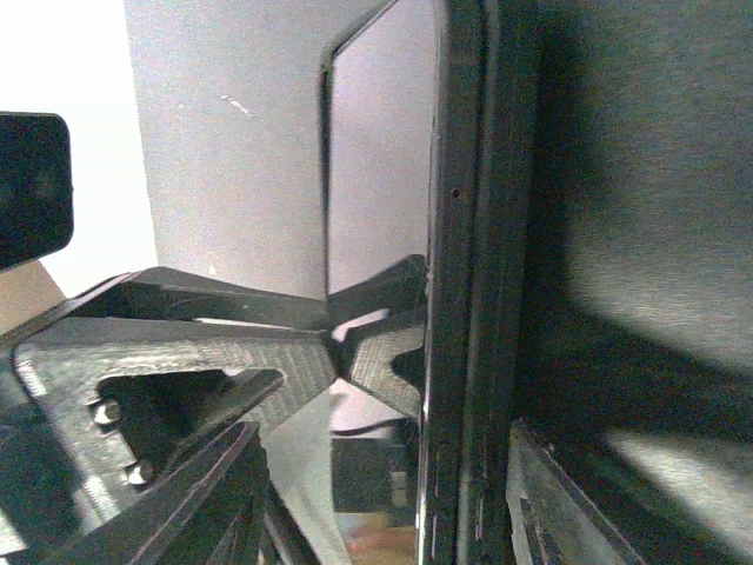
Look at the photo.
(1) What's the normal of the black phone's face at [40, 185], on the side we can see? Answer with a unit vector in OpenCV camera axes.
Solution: (0.99, 0.15, -0.04)
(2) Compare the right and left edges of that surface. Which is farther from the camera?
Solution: Right.
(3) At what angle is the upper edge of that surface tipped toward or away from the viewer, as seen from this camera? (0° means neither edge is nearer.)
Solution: 7° toward.
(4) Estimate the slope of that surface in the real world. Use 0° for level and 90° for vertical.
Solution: 40°.
